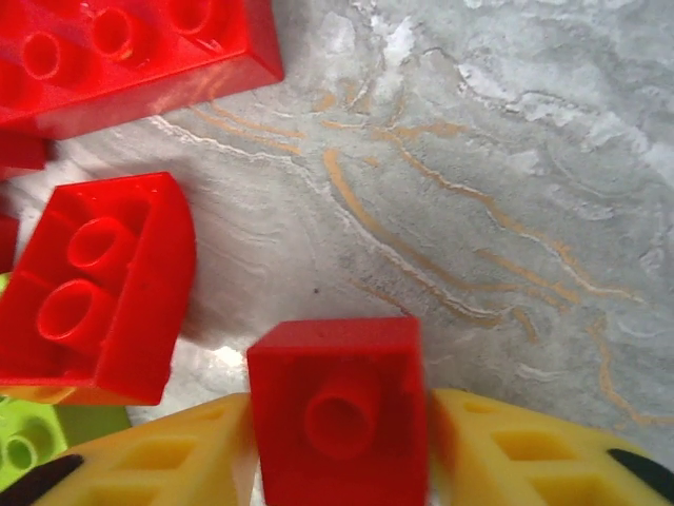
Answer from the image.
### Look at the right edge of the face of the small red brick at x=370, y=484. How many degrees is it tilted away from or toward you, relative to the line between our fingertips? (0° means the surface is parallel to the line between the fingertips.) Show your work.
Normal (right, down, forward): [-0.11, 0.05, -0.99]
Line between the fingertips: [1.00, -0.02, -0.01]
Result: 6 degrees toward me.

